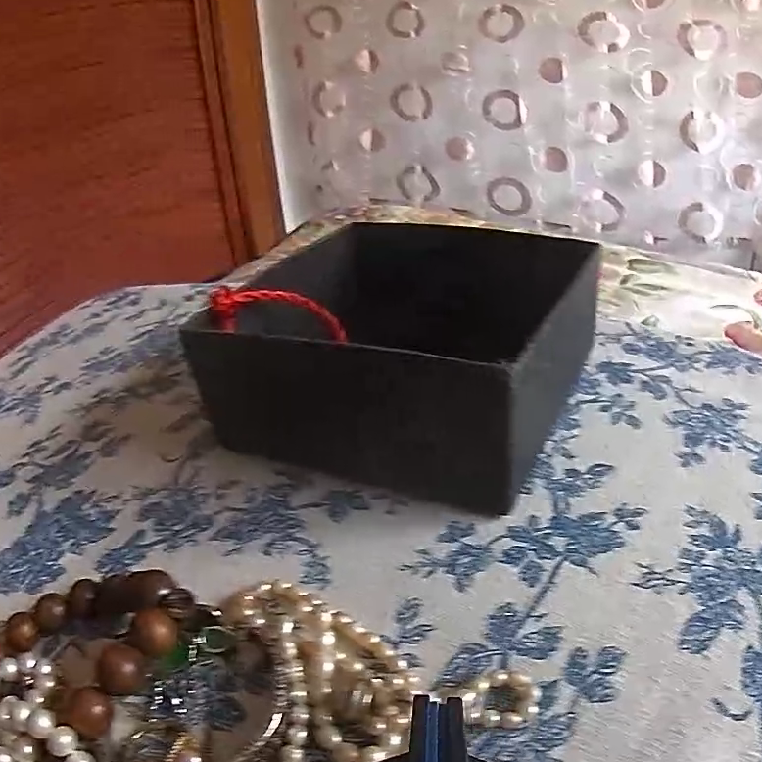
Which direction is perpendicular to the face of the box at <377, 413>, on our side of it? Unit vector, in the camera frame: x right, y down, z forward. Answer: x=-0.47, y=0.50, z=-0.73
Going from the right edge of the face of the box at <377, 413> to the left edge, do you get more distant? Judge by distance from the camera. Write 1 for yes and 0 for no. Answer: 1
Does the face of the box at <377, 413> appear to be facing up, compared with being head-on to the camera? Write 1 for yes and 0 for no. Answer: 0
